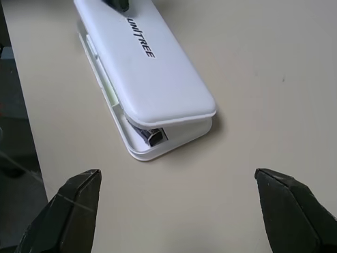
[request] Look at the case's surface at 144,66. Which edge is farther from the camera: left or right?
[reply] Right
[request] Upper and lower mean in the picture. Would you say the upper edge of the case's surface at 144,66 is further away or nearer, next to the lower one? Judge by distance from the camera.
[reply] Further away
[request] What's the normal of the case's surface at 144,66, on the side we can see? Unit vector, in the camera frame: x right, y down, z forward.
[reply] x=0.39, y=-0.61, z=-0.69
